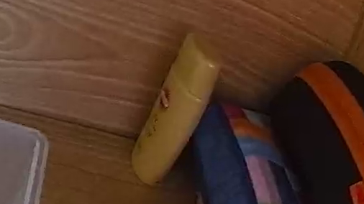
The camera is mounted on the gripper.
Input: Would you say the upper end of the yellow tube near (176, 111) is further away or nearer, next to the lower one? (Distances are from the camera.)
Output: nearer
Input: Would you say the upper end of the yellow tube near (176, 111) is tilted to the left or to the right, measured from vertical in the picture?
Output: to the right
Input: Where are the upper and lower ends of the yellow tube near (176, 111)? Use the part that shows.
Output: (206, 39) and (141, 181)
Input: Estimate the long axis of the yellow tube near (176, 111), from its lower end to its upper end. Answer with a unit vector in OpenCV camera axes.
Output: [0.40, -0.81, -0.43]
